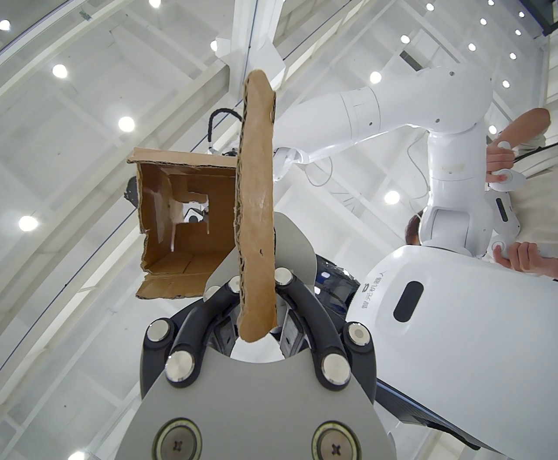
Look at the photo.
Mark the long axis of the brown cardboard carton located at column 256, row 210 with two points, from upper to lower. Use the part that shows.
column 253, row 70 and column 257, row 341
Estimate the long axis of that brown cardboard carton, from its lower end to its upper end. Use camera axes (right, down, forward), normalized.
x=-0.01, y=-1.00, z=-0.01
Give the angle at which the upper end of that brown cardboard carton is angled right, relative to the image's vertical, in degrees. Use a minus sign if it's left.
-1
